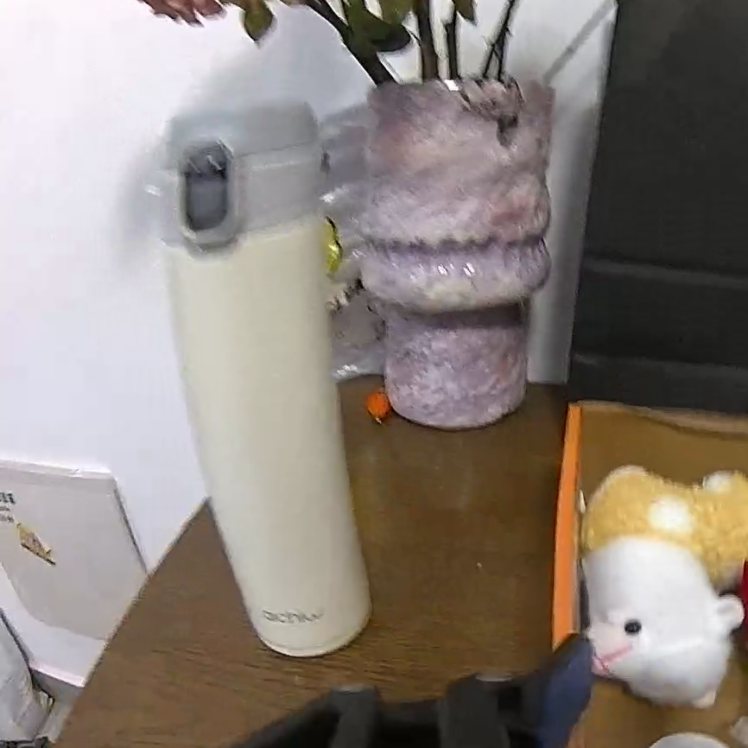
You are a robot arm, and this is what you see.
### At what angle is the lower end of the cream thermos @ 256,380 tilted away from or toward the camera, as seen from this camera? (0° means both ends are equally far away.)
Away by 28°

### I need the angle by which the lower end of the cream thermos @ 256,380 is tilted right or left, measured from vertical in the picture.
Right by 9°

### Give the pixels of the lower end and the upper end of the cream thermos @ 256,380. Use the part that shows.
324,655 and 240,99

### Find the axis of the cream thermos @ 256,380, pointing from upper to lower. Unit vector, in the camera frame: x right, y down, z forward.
x=0.08, y=0.90, z=0.42

